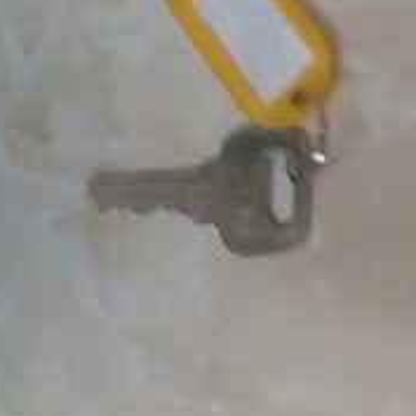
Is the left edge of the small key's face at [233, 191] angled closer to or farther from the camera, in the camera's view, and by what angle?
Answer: 34 degrees farther from the camera.
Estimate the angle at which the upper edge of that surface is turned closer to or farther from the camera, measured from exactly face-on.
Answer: 8 degrees farther from the camera.
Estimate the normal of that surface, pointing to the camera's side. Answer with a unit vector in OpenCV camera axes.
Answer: x=-0.57, y=-0.09, z=-0.81
